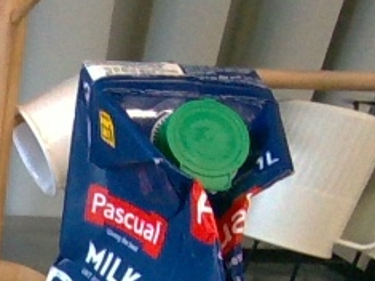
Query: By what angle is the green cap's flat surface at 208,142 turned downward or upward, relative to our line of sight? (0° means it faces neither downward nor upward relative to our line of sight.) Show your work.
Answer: Normal (right, down, forward): [0.36, -0.51, -0.78]
Result: 33° up
